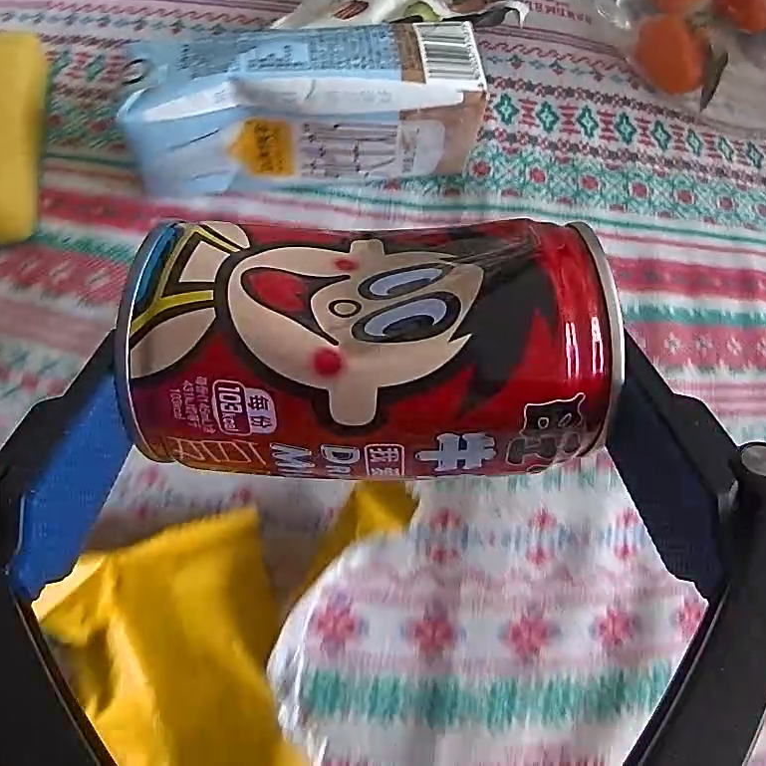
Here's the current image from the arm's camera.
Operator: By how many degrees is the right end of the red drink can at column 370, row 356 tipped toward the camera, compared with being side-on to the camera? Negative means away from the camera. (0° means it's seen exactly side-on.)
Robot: 1
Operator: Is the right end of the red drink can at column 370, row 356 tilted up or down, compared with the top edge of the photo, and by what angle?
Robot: up by 1°
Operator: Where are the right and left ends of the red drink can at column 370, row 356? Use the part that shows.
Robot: column 625, row 341 and column 115, row 348
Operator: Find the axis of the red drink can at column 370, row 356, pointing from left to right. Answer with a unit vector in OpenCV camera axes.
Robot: (1.00, -0.02, 0.01)
